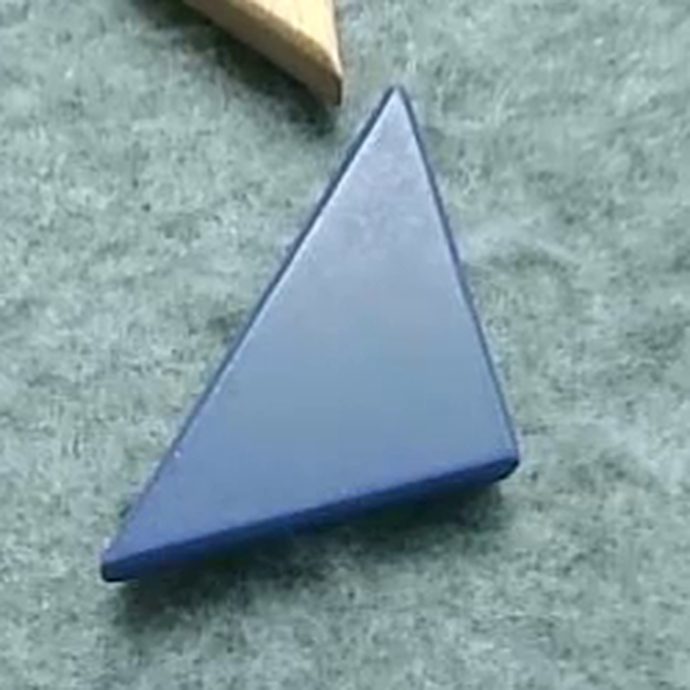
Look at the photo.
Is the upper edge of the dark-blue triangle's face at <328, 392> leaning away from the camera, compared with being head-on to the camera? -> Yes
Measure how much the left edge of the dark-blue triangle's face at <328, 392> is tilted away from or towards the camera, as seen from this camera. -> 0°
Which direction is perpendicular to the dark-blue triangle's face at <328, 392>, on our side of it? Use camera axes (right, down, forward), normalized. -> x=0.01, y=-0.44, z=-0.90
